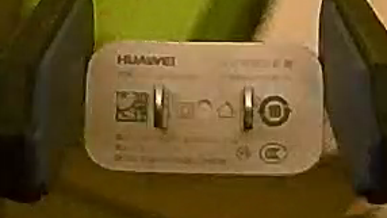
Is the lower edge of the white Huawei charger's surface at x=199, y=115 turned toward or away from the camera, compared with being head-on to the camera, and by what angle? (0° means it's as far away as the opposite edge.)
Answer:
0 degrees
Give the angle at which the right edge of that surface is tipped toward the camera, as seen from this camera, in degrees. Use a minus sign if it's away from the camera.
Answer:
1
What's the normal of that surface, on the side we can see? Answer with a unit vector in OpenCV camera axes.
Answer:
(-0.03, -0.02, -1.00)
